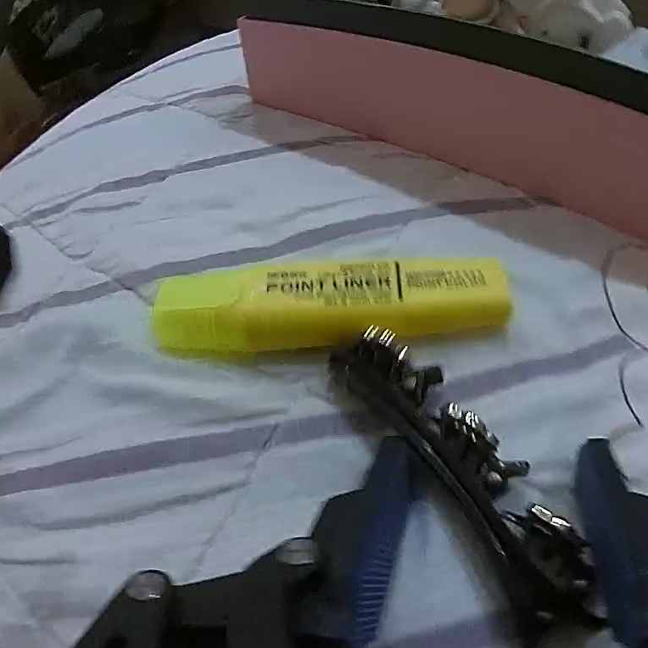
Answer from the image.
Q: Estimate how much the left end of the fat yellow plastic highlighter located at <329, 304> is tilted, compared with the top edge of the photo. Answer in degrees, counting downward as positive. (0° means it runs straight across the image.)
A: 5
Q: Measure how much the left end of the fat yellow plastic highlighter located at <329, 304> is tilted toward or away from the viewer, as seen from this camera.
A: 4 degrees away from the viewer
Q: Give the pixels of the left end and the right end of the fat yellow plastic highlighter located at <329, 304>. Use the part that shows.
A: <149, 321> and <512, 291>
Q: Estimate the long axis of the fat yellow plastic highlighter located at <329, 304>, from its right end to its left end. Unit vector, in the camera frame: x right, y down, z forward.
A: x=-0.99, y=0.08, z=0.08
